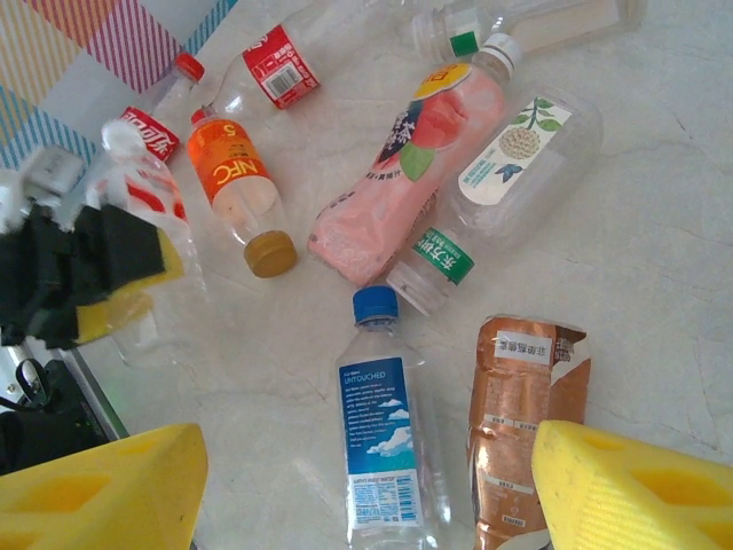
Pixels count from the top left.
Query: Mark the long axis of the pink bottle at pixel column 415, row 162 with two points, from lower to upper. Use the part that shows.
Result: column 332, row 268 and column 512, row 39
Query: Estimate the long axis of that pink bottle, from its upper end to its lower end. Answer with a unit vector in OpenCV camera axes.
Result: (-0.62, 0.79, -0.02)
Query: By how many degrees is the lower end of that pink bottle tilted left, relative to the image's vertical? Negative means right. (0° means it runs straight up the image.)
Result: 38
